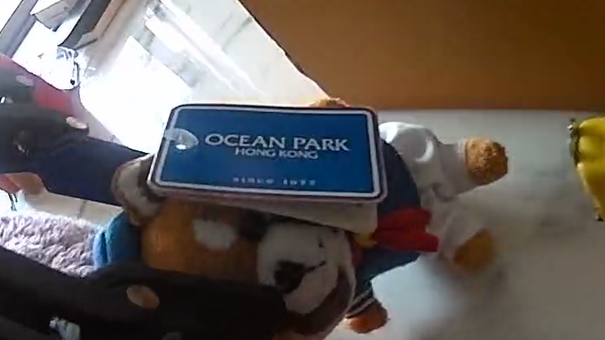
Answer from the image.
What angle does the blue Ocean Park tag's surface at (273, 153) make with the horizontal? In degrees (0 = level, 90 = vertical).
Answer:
37 degrees.
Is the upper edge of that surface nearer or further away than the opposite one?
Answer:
Further away.
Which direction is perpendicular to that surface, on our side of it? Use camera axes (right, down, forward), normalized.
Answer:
x=0.05, y=-0.59, z=-0.81
